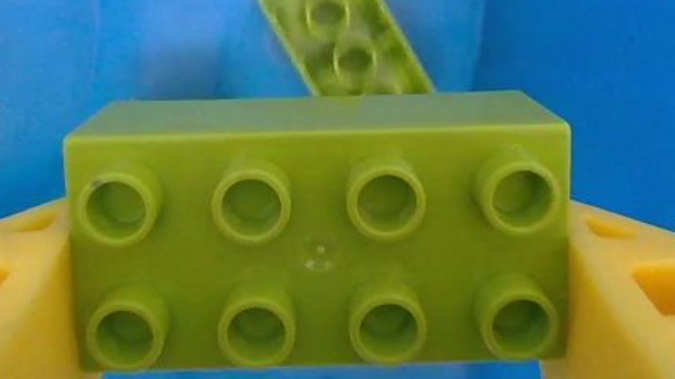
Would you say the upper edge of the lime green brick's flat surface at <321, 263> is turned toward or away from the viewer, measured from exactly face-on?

Toward

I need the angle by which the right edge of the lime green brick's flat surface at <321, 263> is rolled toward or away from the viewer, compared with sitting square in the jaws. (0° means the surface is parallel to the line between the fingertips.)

Away by 1 deg

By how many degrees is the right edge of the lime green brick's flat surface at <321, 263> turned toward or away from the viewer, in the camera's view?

Away by 1 deg

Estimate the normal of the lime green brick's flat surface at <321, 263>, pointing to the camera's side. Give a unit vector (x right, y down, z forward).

[0.04, 0.34, -0.94]

